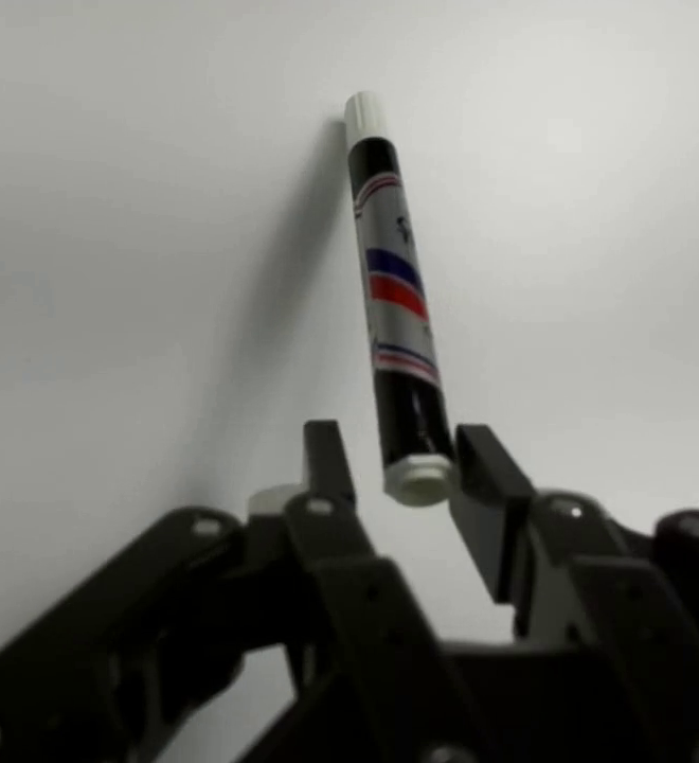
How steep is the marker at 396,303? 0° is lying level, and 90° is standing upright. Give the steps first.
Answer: Ends: lower 424,506; upper 367,91
Axis, upper to lower (right, down, forward): [0.06, 0.77, -0.64]
Up: [0.31, -0.13, -0.94]
Result: 31°
